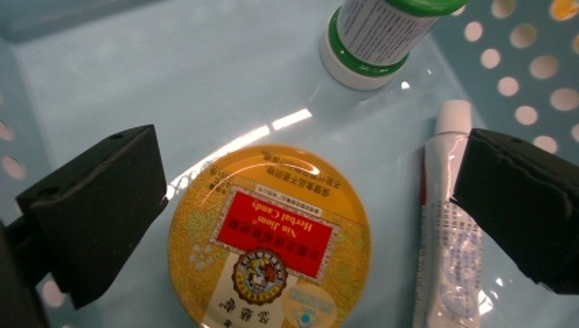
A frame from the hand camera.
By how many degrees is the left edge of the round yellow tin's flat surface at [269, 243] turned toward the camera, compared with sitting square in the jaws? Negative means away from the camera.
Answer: 7
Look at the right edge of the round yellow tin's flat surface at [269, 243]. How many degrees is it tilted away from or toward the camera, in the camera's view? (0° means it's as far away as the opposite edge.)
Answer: Away by 3°.
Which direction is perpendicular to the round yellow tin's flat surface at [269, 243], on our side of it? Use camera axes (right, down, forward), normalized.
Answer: [0.11, -0.20, -0.97]
